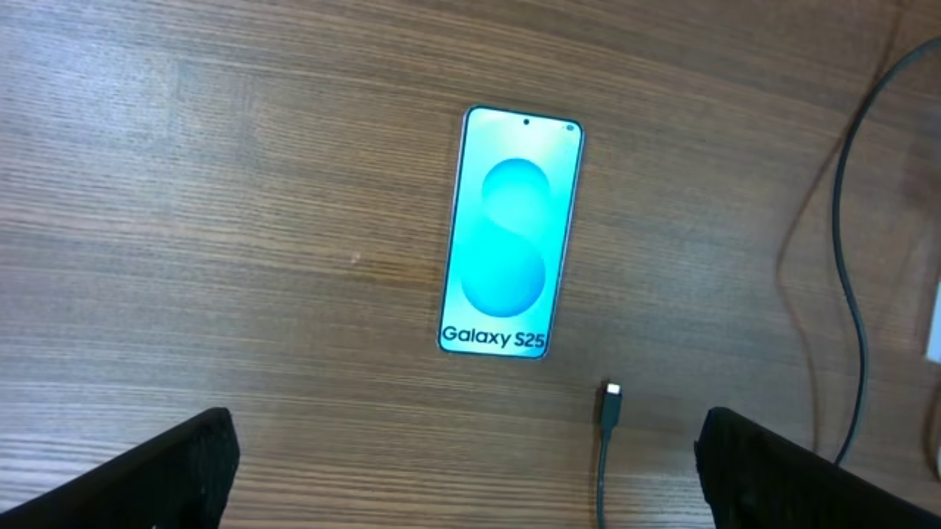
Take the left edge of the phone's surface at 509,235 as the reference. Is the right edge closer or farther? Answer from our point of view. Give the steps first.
Normal (right, down, forward): (0.12, 0.18, -0.98)
Result: farther

